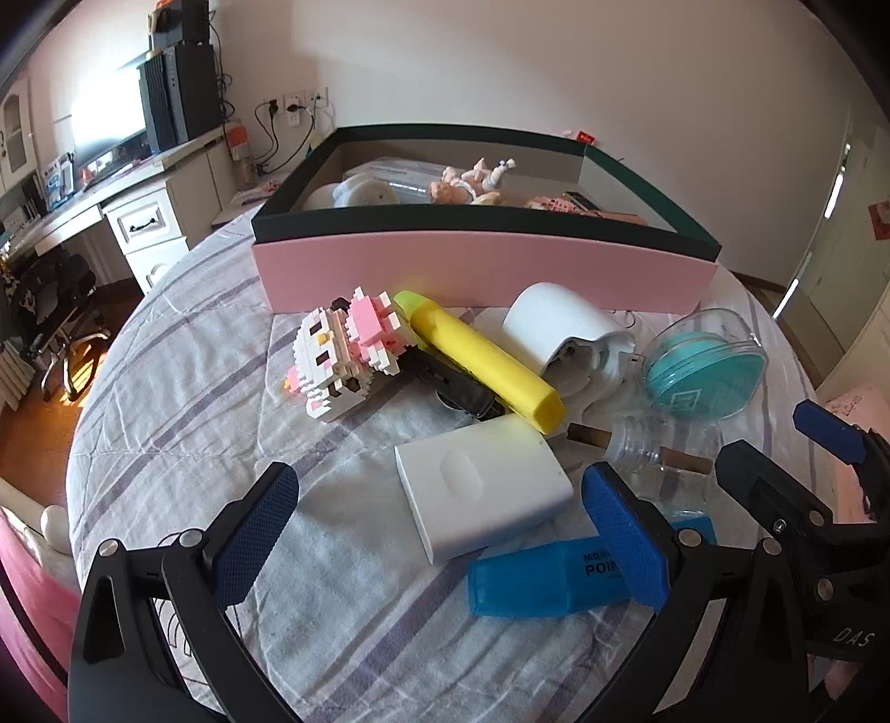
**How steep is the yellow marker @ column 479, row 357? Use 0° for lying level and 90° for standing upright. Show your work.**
Ends: right column 562, row 420; left column 394, row 295
Axis, left to right (right, down, forward): (0.56, 0.47, -0.68)
Up: (0.06, -0.65, -0.76)
Result: 14 deg.

